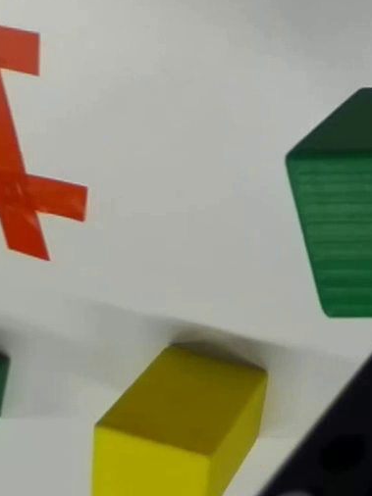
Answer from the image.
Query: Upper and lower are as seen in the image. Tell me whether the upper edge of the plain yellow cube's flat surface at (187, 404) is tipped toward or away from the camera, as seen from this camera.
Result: Away
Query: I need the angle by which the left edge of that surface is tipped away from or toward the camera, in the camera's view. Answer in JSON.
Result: {"direction": "none", "degrees": 0}
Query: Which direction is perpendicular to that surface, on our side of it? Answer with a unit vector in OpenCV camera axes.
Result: (0.03, -0.79, -0.62)
